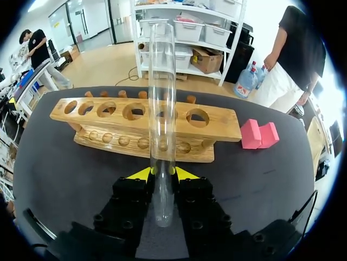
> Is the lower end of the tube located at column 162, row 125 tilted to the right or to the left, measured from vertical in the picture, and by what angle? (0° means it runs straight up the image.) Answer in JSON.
{"direction": "none", "degrees": 0}
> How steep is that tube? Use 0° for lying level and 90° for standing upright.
31°
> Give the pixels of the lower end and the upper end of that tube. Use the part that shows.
column 164, row 227 and column 163, row 23
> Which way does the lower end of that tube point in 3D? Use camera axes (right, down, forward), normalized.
x=0.00, y=1.00, z=0.04
